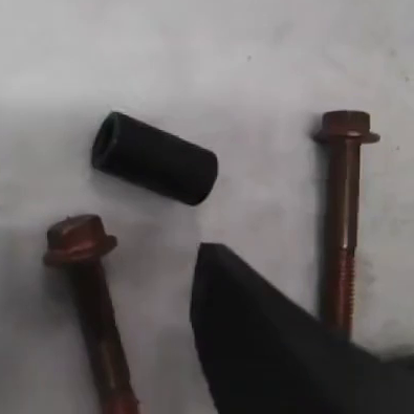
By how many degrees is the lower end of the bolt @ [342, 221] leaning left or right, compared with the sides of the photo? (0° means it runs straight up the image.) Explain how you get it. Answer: Ends: lower [337, 335]; upper [347, 111]
Result: 3° left
